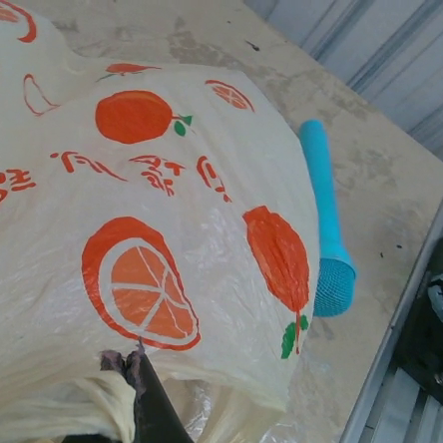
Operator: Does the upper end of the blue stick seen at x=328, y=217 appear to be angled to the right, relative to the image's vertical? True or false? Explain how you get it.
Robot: Ends: upper x=312, y=119; lower x=344, y=316
Result: false
